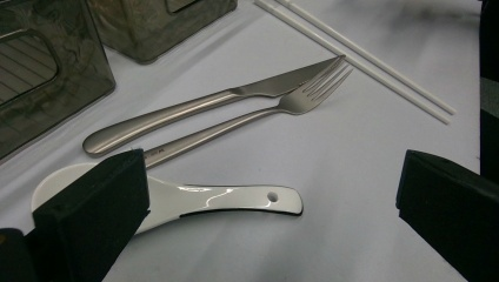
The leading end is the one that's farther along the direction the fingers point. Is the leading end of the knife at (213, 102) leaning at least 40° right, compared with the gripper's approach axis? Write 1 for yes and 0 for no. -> 1
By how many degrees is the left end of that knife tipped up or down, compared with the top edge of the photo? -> 17° down
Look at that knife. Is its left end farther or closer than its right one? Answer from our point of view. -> closer
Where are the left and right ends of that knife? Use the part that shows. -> (81, 143) and (335, 65)
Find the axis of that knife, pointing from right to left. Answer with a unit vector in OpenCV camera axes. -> (-0.87, 0.33, -0.36)
